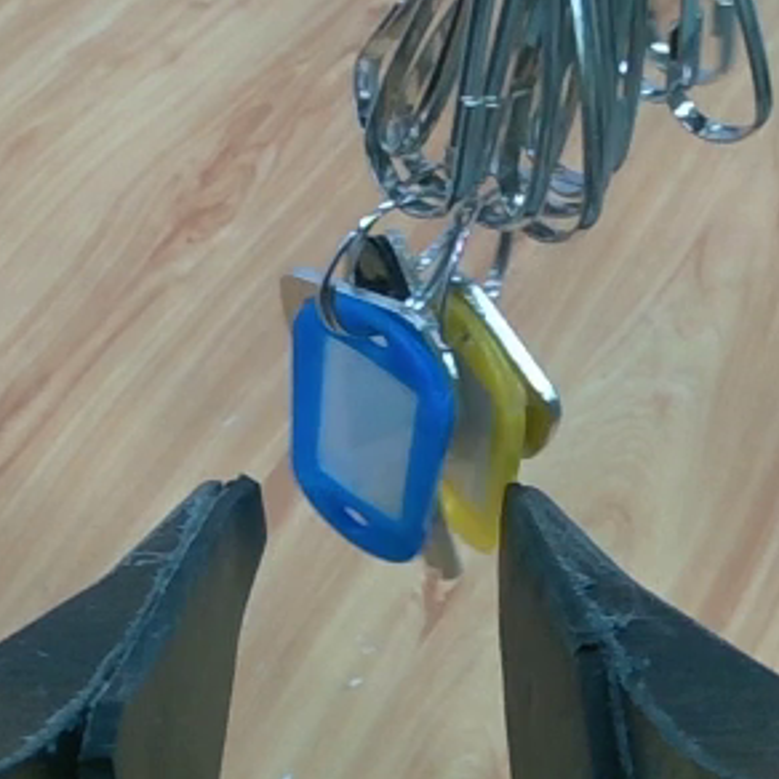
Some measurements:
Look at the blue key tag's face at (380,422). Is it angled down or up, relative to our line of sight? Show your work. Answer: Normal (right, down, forward): [-0.51, 0.46, -0.73]
Result: Down
